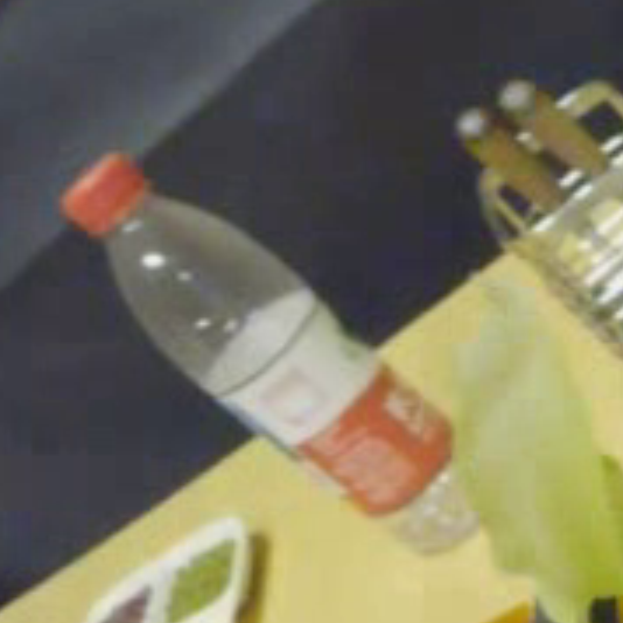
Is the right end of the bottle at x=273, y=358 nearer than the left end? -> No
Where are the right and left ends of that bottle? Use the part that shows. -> x=474, y=533 and x=86, y=172
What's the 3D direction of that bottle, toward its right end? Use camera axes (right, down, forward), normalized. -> [0.66, 0.72, 0.22]
